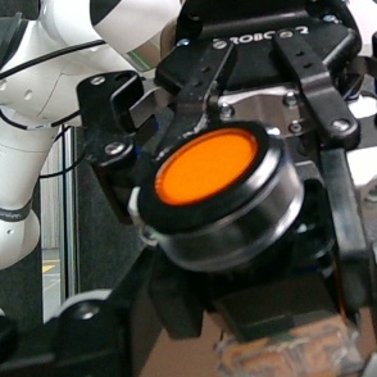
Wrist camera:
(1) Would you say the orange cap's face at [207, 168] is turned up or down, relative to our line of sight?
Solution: up
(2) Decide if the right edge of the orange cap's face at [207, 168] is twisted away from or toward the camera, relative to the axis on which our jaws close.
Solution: toward
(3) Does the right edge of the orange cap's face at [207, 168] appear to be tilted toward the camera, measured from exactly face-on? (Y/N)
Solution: Y
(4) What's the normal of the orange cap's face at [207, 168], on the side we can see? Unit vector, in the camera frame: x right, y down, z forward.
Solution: (-0.43, -0.69, -0.58)
